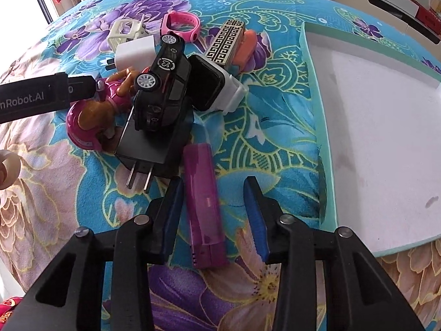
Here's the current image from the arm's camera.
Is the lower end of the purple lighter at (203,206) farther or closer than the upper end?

Closer.

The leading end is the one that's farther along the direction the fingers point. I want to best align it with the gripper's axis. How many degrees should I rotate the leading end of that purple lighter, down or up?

Turn it 41° down.

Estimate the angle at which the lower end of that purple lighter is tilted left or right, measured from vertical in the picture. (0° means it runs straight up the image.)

7° right.

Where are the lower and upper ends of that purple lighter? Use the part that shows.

(211,267) and (195,143)

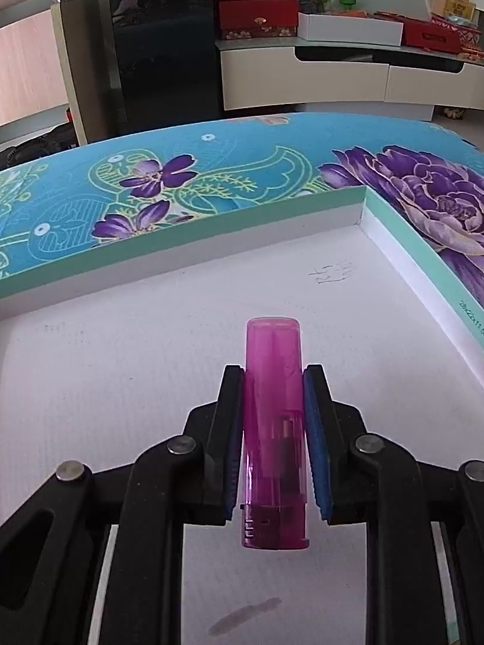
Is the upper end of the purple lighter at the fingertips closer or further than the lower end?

Further.

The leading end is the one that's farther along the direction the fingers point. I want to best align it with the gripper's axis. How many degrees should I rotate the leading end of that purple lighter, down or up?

Turn it 42° down.

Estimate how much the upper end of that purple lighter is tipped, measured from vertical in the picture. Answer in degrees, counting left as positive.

1

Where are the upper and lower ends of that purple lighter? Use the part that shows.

(272,317) and (274,550)

